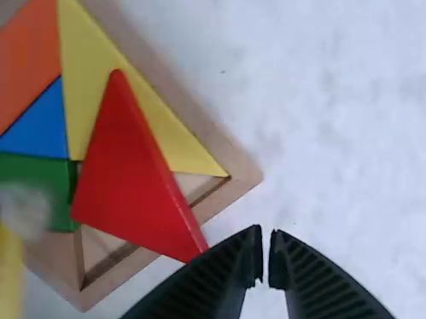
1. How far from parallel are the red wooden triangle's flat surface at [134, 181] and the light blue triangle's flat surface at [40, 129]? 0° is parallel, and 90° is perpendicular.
2 degrees
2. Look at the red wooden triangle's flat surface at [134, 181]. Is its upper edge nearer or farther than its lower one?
nearer
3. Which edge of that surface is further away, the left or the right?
left
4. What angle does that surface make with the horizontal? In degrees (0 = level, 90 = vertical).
2 degrees
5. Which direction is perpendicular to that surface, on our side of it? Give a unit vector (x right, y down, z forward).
(-0.23, 0.38, -0.90)
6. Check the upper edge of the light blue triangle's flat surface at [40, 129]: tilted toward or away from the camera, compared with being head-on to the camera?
toward
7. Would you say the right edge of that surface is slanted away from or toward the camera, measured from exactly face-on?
toward
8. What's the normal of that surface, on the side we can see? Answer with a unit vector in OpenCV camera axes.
(-0.20, 0.39, -0.90)
